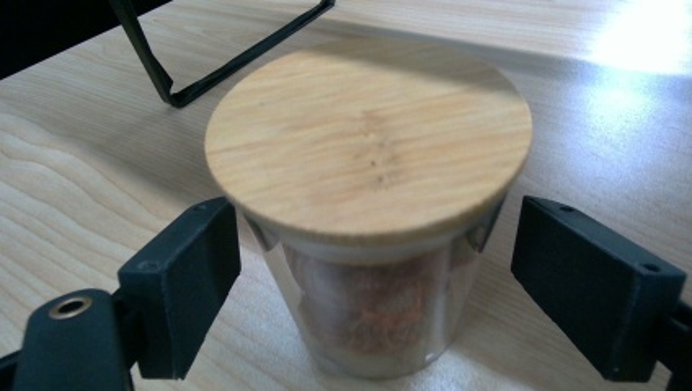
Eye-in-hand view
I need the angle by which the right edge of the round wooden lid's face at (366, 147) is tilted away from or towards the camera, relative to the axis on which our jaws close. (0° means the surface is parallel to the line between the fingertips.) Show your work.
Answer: Normal (right, down, forward): x=-0.08, y=-0.66, z=-0.74
Line between the fingertips: x=1.00, y=0.01, z=0.01
Result: 5 degrees towards
